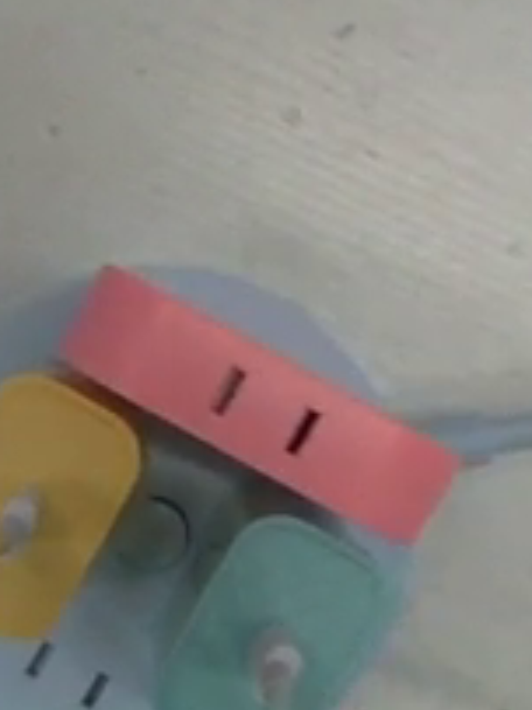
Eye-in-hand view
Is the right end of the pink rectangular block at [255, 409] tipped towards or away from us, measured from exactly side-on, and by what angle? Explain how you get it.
Ends: right [435, 507]; left [78, 313]
Axis, left to right (right, down, forward): x=0.87, y=0.48, z=0.08
Result: 5° away from us

